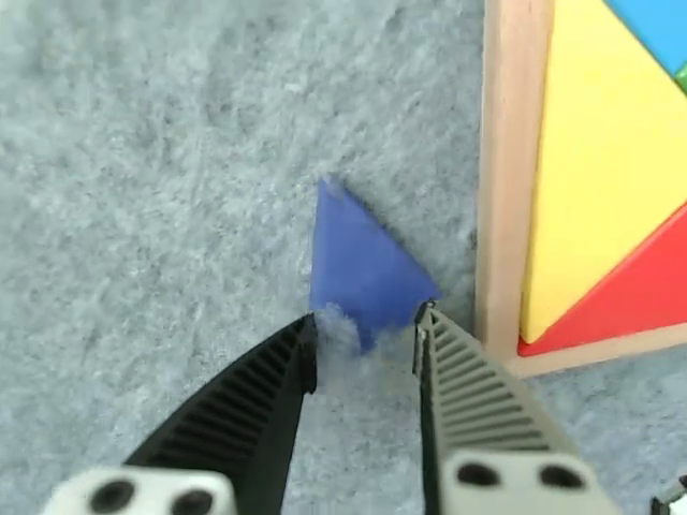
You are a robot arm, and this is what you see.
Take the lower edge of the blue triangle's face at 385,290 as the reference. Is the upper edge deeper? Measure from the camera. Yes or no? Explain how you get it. Normal (right, down, forward): [0.14, 0.55, -0.82]
Result: No
